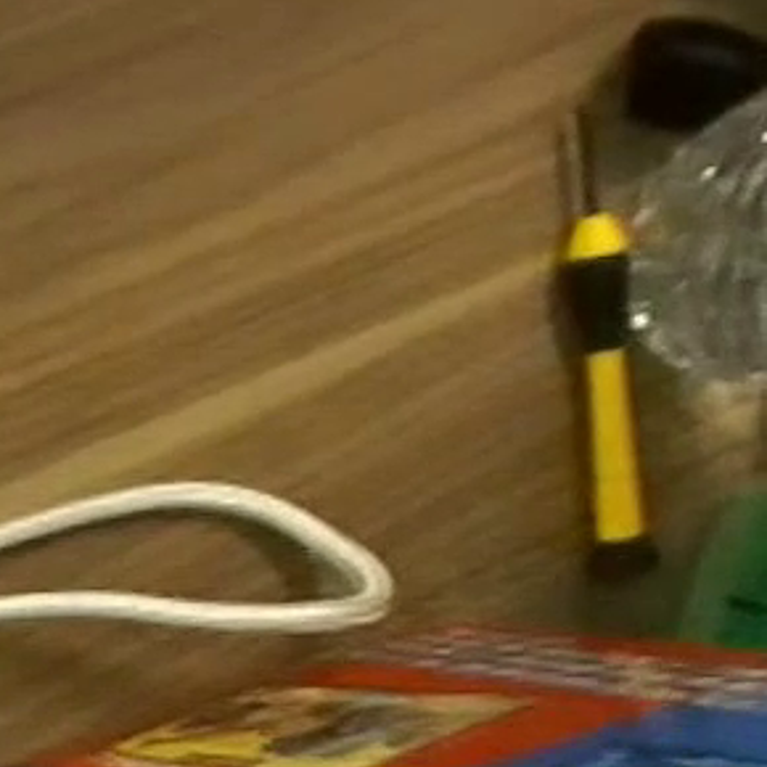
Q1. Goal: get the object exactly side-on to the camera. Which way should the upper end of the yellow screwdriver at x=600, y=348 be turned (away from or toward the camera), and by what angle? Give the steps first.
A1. Ends: upper x=576, y=111; lower x=624, y=578
Axis, lower to upper (right, down, forward): (-0.17, -0.99, -0.02)
Result: turn it 1 degree away from the camera

